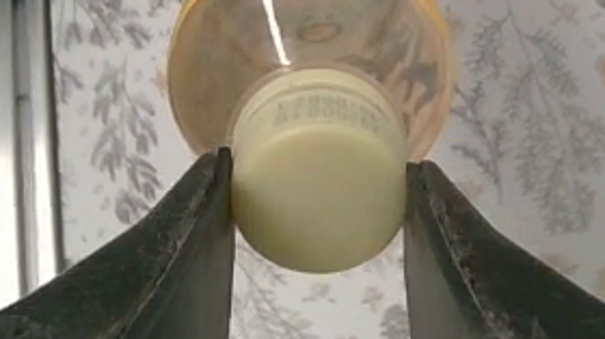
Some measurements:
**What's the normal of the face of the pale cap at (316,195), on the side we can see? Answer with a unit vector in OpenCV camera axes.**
x=0.01, y=0.44, z=-0.90

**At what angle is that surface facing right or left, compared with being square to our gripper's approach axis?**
3° right

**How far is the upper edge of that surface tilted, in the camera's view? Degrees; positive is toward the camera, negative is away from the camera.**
28

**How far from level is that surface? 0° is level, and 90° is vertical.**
47°

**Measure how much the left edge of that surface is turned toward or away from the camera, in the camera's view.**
2° toward

